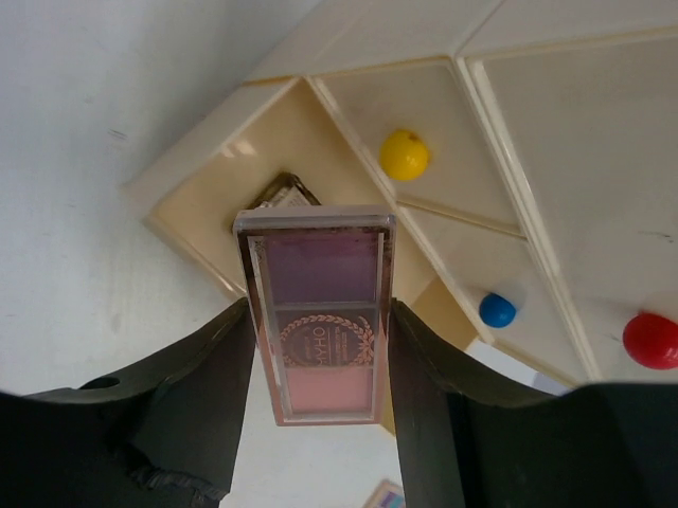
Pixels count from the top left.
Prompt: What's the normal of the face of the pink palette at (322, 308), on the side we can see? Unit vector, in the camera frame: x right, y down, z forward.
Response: x=0.00, y=0.58, z=-0.82

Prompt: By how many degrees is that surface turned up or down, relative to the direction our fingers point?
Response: up by 15°

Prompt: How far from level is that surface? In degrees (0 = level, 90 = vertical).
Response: 36°

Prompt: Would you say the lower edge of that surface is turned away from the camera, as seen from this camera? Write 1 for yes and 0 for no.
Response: 1

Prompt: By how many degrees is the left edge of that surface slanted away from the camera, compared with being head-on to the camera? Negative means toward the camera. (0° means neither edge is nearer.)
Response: 2

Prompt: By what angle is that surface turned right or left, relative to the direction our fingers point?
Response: right by 1°

